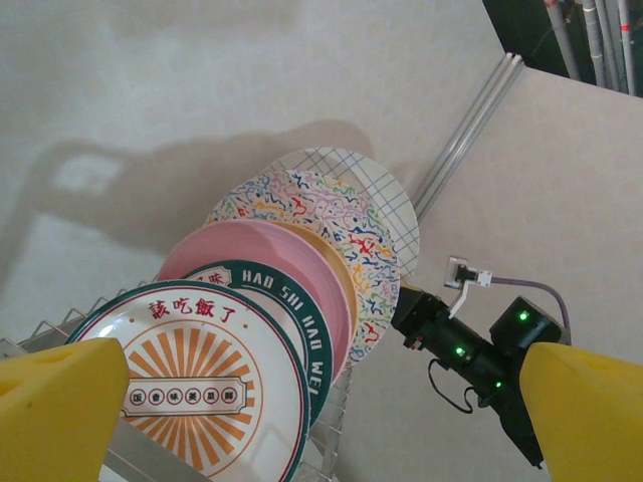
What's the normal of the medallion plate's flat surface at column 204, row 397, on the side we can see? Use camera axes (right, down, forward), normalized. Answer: x=0.10, y=-0.16, z=-0.98
